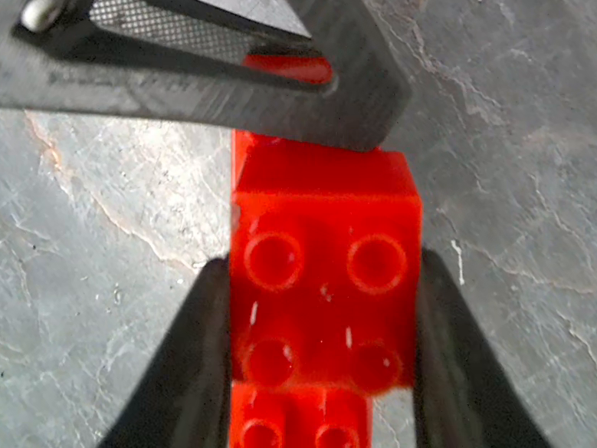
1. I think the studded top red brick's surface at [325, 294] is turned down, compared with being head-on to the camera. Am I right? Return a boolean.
True
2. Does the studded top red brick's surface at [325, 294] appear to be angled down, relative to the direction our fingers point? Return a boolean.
False
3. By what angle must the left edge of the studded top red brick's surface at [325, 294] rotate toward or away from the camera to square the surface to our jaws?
Turn it away from the camera by 2 degrees
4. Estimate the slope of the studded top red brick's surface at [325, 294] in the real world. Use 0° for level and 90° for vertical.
9 degrees
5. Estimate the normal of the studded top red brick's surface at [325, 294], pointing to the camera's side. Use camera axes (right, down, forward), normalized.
[-0.01, 0.33, -0.94]
